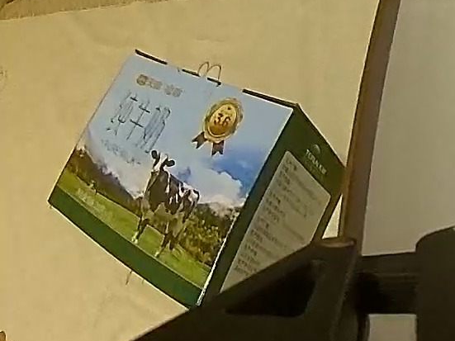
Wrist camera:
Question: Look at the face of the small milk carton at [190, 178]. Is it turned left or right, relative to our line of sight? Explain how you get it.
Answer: Normal (right, down, forward): (-0.54, -0.45, -0.71)
Result: Left.

